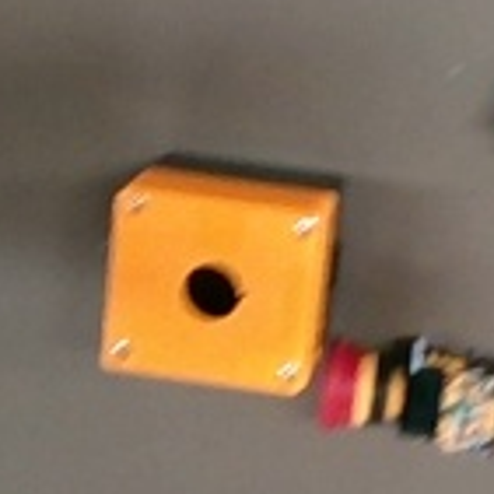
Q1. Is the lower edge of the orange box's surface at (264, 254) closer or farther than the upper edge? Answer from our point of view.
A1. farther

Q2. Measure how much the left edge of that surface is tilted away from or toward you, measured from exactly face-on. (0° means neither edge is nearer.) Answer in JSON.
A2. {"direction": "away", "degrees": 9}

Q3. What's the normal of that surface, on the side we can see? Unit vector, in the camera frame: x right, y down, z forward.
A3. (-0.16, 0.29, -0.94)

